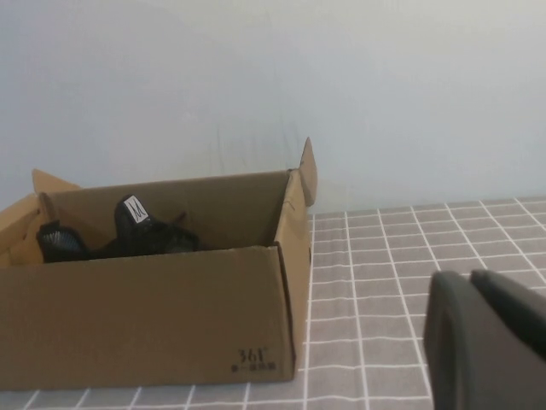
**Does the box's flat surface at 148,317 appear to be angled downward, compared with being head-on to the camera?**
yep

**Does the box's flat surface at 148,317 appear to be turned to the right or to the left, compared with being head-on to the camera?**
left

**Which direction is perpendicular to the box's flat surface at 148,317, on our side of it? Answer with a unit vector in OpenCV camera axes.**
[-0.10, 0.37, -0.92]

